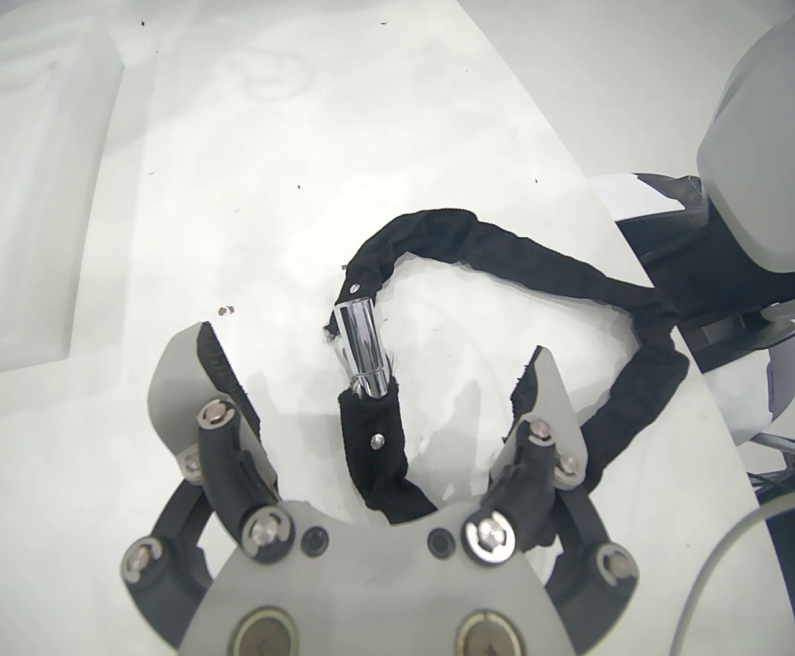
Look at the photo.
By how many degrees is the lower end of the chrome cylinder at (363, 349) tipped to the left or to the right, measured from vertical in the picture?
12° to the right
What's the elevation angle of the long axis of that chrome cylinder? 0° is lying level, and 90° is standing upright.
25°
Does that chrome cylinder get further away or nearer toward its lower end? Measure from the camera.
further away
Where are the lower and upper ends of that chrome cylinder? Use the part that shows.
(374, 398) and (352, 300)
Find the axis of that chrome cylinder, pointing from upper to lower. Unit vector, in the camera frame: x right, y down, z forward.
x=0.20, y=0.97, z=0.09
